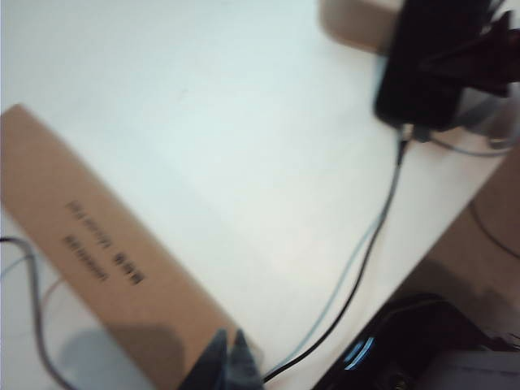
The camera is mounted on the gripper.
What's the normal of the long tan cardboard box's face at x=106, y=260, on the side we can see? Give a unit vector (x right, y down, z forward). [0.02, -0.26, -0.97]
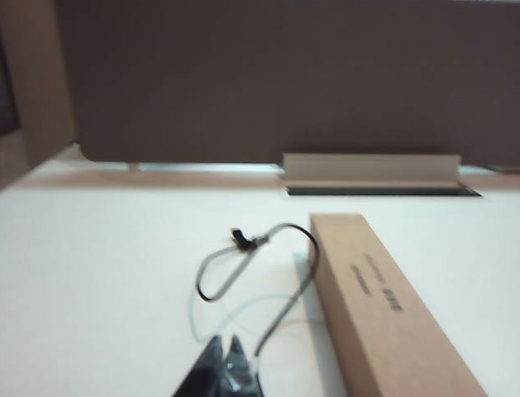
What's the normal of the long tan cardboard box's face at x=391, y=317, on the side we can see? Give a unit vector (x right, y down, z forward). [0.01, -0.93, -0.38]
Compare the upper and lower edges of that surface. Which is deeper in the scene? upper
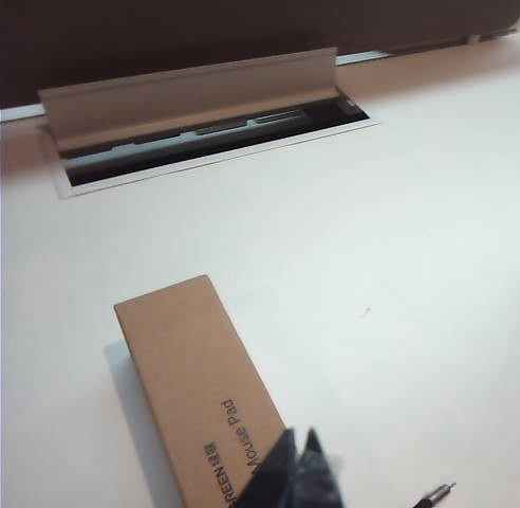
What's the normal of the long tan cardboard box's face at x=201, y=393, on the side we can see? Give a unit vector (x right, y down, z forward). [-0.01, -0.67, -0.74]
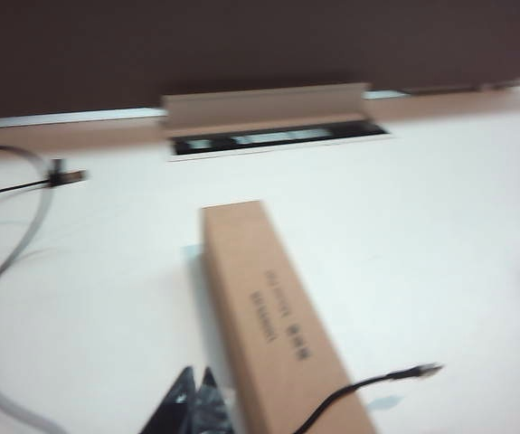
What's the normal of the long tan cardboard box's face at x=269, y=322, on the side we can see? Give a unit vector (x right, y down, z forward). [0.07, -0.78, -0.62]
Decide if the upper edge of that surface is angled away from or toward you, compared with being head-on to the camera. away
